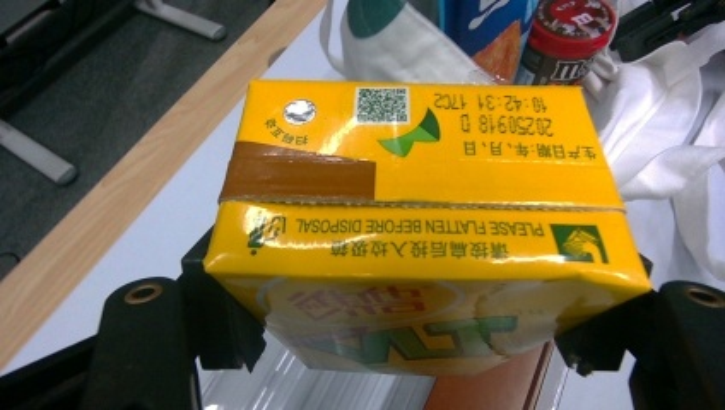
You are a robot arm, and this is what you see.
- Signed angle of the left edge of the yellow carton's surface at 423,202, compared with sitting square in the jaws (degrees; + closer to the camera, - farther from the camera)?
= -2
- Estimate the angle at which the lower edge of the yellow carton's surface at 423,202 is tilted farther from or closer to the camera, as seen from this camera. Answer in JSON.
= {"direction": "closer", "degrees": 28}
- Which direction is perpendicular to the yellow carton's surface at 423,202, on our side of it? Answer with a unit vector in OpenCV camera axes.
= (-0.03, -0.47, -0.88)
